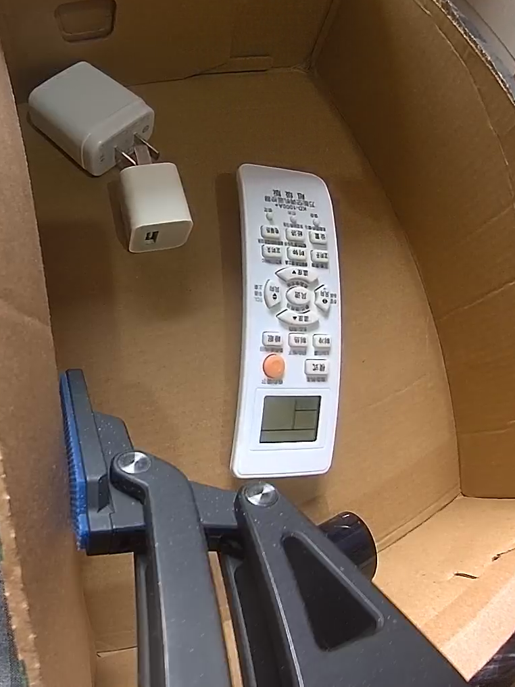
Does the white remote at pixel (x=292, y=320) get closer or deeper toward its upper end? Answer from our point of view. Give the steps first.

Ends: upper (x=282, y=160); lower (x=277, y=480)
Axis, lower to upper (right, down, forward): (0.03, -0.99, 0.10)
Result: deeper

